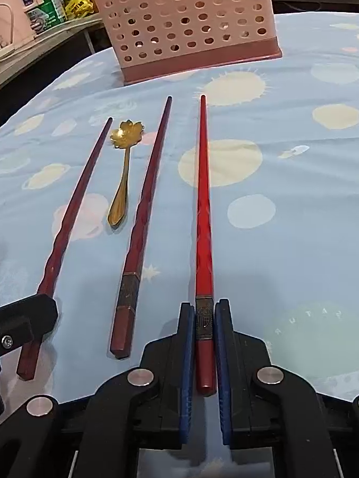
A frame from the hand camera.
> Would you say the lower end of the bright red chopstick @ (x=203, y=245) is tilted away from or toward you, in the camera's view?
toward me
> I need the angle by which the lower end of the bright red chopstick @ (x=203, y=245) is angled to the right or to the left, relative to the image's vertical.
0 degrees
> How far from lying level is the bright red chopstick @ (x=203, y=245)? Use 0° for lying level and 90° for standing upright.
2 degrees
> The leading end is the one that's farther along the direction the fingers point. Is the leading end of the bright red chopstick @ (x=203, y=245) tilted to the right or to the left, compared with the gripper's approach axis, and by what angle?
to the left by 1 degree
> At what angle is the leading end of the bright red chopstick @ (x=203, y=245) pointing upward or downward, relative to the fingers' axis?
upward by 31 degrees
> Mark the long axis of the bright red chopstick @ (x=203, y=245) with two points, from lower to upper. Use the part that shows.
(x=205, y=395) and (x=202, y=95)
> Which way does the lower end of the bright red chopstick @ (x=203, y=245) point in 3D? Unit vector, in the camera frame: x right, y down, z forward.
(-0.05, 0.73, -0.69)
